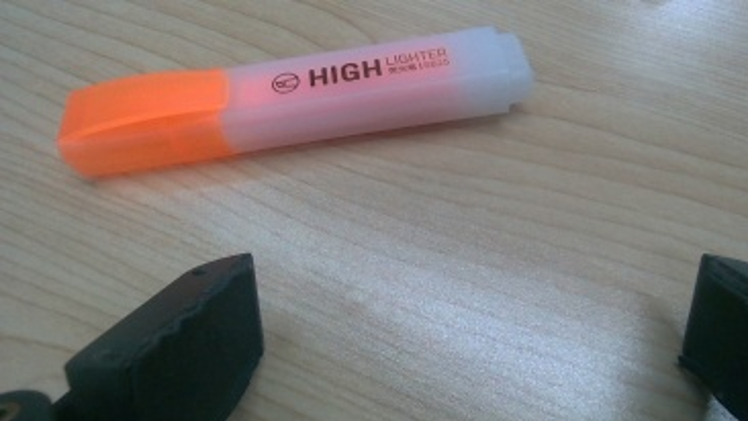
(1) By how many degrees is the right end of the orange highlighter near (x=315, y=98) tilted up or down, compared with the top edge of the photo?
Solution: 9 degrees up
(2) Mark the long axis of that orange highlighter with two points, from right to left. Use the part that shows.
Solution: (x=531, y=63) and (x=55, y=141)
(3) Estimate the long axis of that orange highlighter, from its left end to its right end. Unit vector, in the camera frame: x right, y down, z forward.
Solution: x=0.98, y=-0.19, z=-0.03
